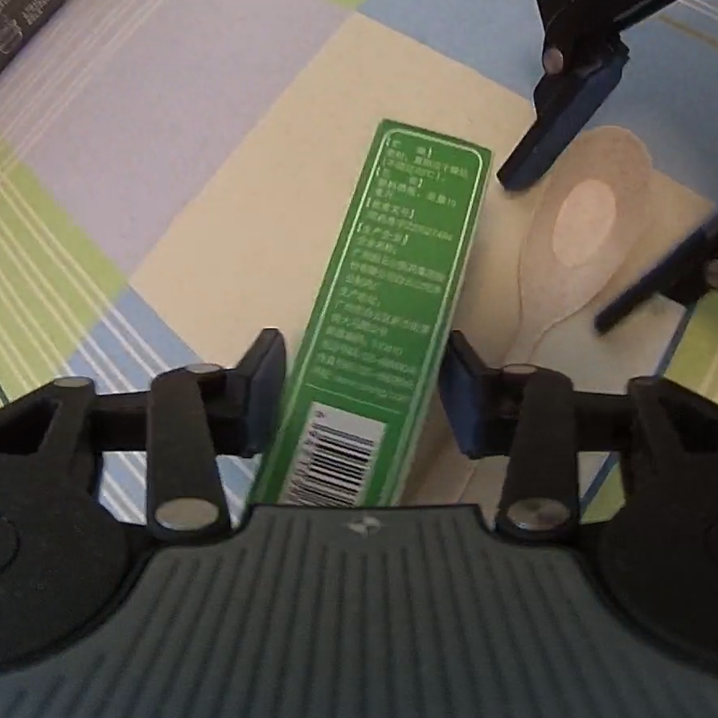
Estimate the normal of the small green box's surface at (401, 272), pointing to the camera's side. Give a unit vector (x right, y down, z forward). [0.01, -0.21, -0.98]
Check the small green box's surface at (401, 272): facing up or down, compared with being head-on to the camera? Up
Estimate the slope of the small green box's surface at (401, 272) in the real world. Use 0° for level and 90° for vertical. 11°
